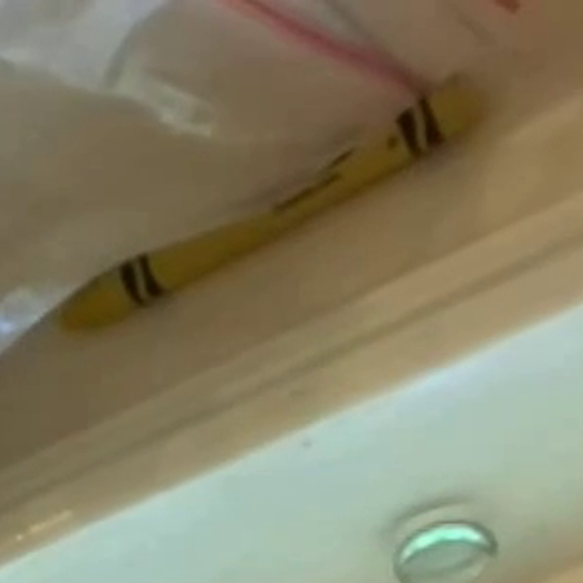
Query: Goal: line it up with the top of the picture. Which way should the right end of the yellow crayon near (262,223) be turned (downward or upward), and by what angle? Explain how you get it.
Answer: Ends: right (482,108); left (58,329)
Result: turn it 27° down
